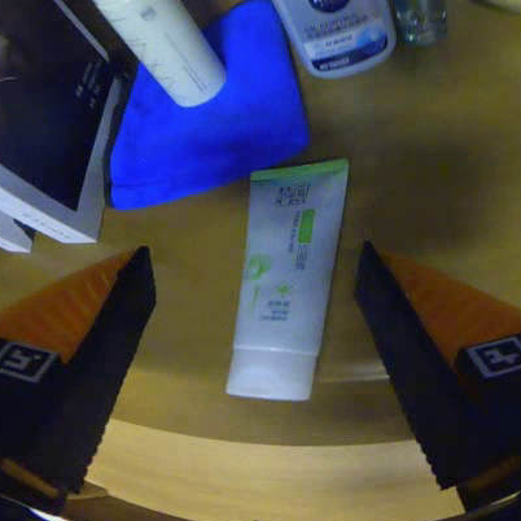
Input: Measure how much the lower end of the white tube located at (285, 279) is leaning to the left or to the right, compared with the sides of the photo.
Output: to the left by 7 degrees
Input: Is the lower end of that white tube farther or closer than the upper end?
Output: closer
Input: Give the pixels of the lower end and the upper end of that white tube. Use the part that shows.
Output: (268, 399) and (299, 155)
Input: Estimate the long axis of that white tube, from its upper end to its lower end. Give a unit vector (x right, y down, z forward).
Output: x=-0.12, y=0.97, z=-0.20
